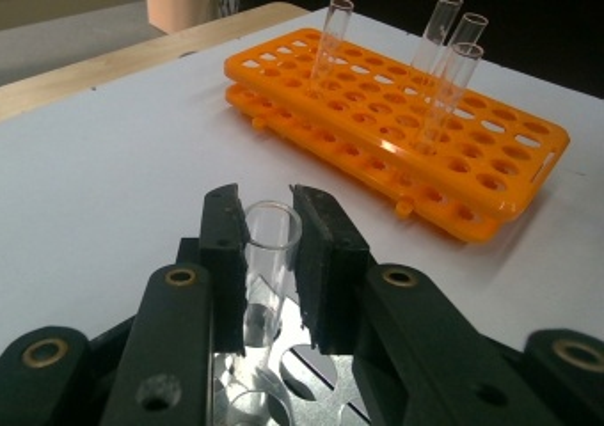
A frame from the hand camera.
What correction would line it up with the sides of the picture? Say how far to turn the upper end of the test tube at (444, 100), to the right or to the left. turn it 24° left
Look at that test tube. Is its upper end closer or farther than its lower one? closer
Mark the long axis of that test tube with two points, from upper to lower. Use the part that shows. (469, 42) and (421, 152)
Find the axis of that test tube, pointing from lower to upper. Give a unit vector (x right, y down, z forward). [0.11, -0.67, -0.74]
